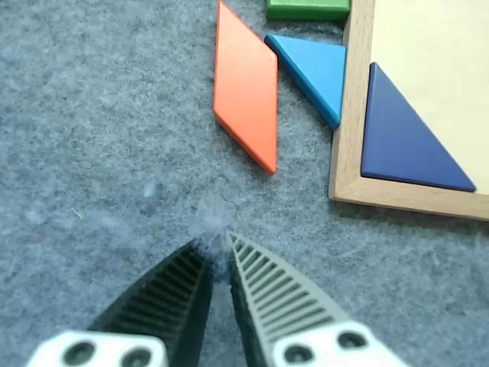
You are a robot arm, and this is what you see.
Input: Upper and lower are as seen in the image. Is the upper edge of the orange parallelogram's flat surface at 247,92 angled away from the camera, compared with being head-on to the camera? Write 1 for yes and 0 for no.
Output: 1
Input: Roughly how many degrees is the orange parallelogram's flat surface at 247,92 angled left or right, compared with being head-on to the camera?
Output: Right by 3 deg
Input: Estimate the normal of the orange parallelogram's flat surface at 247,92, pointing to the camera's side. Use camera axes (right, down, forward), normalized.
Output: x=0.04, y=-0.15, z=-0.99
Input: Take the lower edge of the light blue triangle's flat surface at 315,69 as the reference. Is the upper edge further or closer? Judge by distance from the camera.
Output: Further
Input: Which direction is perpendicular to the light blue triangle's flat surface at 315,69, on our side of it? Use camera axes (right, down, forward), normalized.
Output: x=0.06, y=-0.15, z=-0.99
